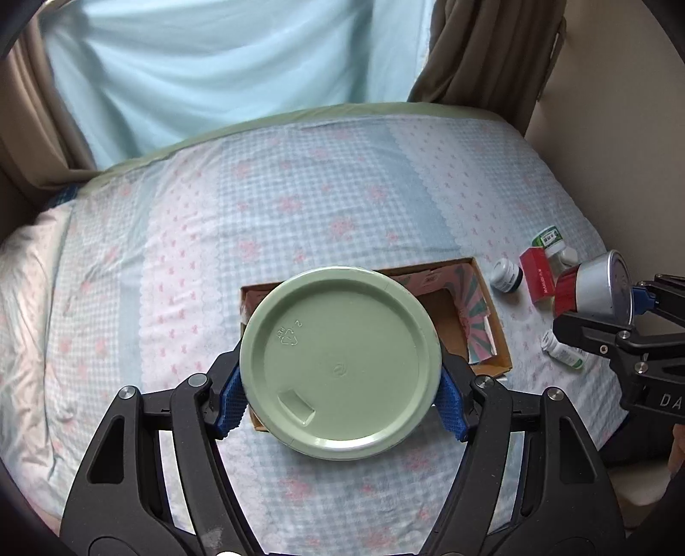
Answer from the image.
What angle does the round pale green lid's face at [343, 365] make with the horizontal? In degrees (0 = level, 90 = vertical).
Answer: 11°
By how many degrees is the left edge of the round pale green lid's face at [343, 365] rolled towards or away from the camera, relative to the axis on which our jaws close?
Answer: away by 2°
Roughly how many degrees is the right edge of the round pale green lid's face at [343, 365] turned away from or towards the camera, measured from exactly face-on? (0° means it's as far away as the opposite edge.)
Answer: towards by 1°
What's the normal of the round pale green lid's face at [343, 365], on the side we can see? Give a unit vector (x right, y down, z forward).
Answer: [-0.03, -0.21, -0.98]
